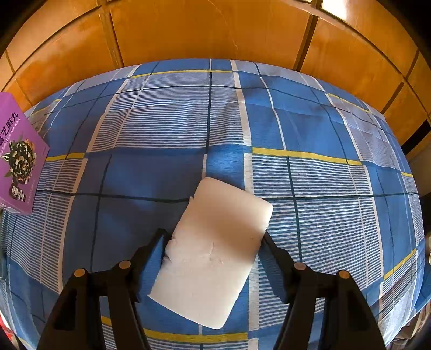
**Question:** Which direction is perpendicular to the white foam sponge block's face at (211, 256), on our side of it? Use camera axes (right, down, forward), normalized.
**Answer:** [0.00, -0.45, -0.89]

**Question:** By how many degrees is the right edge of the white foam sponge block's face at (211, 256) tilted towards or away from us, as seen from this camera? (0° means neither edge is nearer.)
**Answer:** towards by 1 deg

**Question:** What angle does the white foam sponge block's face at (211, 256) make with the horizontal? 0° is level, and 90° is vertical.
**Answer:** 3 deg

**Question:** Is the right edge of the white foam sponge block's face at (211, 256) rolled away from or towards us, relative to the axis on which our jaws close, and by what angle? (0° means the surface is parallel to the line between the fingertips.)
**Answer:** towards by 1 deg

